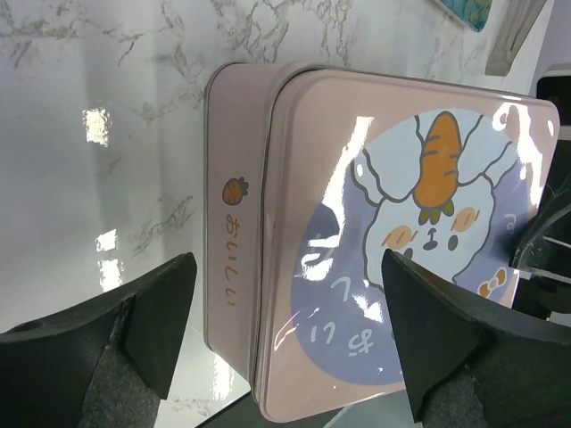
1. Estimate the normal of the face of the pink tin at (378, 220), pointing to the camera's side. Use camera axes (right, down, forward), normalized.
[0.45, 0.30, -0.84]
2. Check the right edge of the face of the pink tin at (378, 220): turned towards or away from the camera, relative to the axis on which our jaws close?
away from the camera
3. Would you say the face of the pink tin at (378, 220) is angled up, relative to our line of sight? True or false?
false
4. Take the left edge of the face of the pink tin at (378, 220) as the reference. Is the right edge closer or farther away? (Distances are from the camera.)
farther away
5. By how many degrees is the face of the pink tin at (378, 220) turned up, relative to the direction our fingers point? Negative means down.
30
